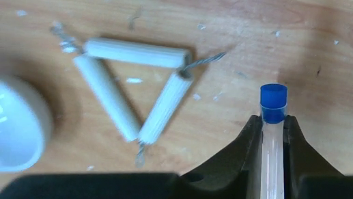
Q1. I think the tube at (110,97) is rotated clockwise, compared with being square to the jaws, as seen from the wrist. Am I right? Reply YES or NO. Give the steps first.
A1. Ends: upper (82,54); lower (136,138)
Axis, lower to upper (right, down, forward): [-0.48, -0.86, -0.16]
Fingers: [0.22, -0.79, 0.57]
Result: NO

